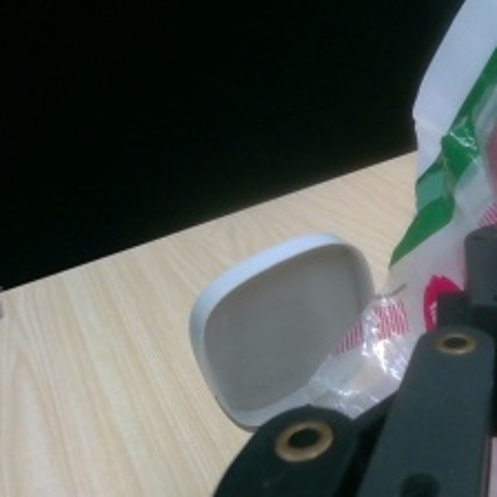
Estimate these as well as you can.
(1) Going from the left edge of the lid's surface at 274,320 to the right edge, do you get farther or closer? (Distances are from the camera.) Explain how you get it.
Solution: Normal (right, down, forward): x=0.47, y=0.44, z=-0.77
Result: farther
